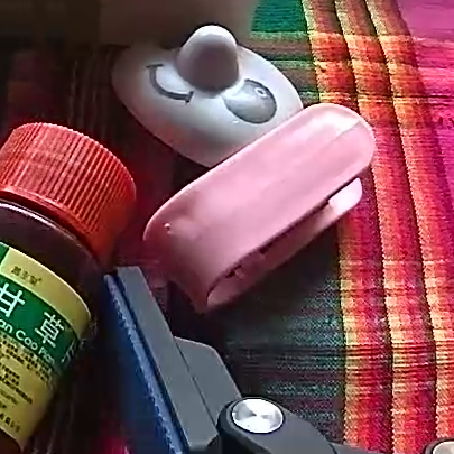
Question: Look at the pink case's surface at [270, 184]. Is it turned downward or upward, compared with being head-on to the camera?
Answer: up

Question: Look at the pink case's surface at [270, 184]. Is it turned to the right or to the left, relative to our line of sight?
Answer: right

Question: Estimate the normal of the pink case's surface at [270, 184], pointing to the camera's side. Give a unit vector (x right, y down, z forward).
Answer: x=0.14, y=-0.41, z=-0.90

